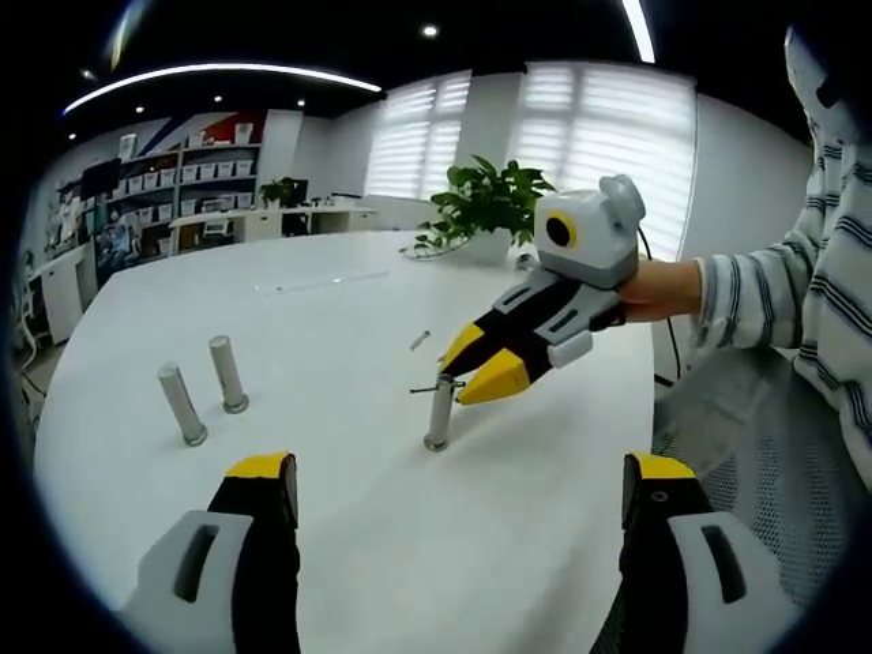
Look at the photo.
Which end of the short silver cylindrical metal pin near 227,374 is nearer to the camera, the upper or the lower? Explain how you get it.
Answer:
Ends: lower 239,412; upper 218,336
Axis, upper to lower (right, down, forward): x=-0.12, y=0.90, z=0.41
Result: upper
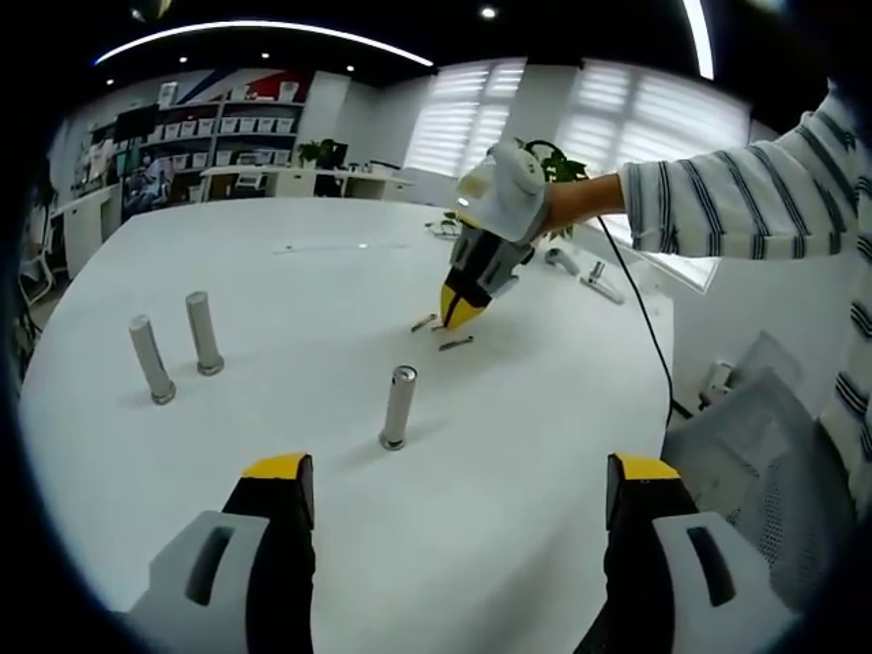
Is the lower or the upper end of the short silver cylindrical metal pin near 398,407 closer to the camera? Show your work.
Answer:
Ends: upper 406,365; lower 390,450
Axis, lower to upper (right, down, forward): x=0.22, y=-0.84, z=-0.50
Result: upper
